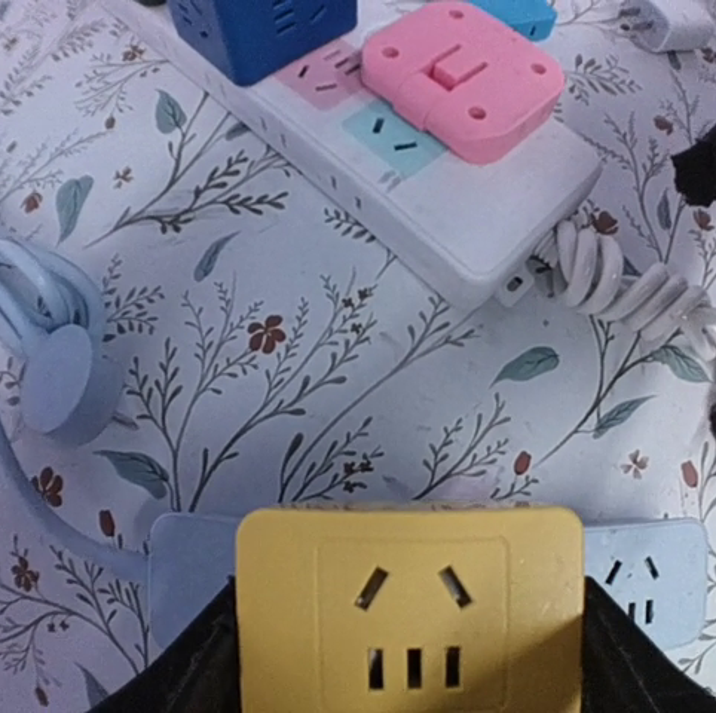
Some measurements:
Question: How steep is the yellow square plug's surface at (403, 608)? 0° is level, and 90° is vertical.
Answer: 2°

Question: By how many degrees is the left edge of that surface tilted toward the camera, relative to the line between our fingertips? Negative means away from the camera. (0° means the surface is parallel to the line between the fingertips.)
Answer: 3

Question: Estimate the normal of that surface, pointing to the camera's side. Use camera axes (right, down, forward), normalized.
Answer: (-0.05, -0.26, -0.97)

